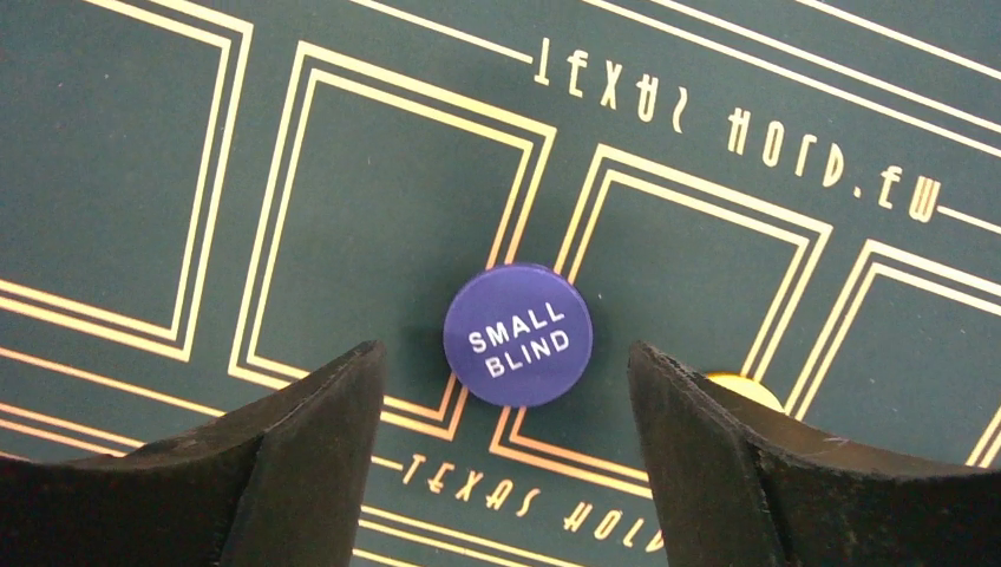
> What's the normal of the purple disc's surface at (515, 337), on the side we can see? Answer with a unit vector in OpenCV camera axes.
[-0.02, 0.21, -0.98]
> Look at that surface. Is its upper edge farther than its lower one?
No
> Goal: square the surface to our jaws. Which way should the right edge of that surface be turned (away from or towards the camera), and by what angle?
0 degrees
